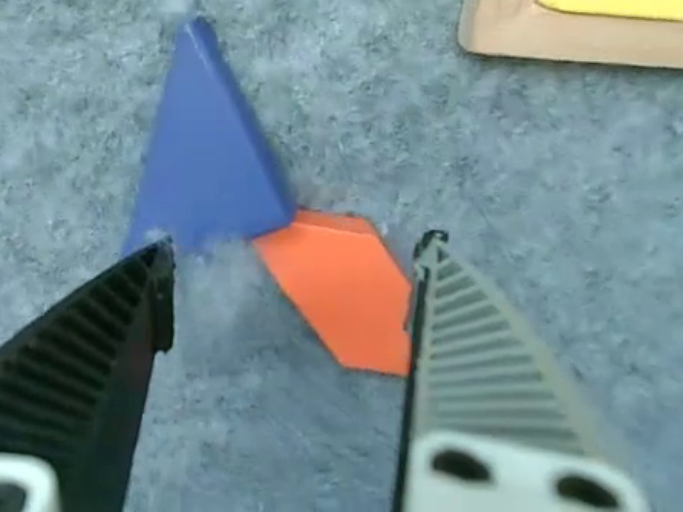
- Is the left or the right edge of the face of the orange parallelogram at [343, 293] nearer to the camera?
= Left
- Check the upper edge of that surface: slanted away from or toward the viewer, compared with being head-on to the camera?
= Toward
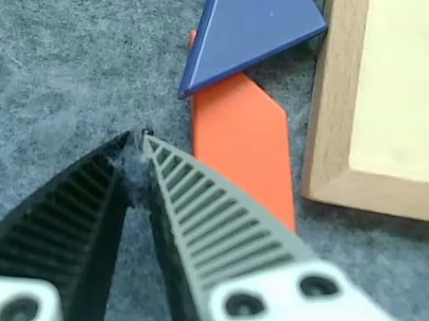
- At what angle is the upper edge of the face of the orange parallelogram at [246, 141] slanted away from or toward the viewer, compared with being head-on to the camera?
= 7 degrees away
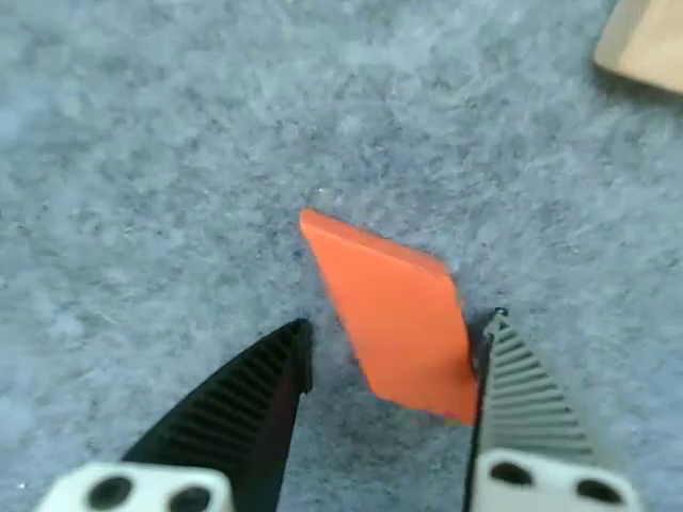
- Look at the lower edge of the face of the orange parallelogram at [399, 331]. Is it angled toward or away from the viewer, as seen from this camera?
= Away
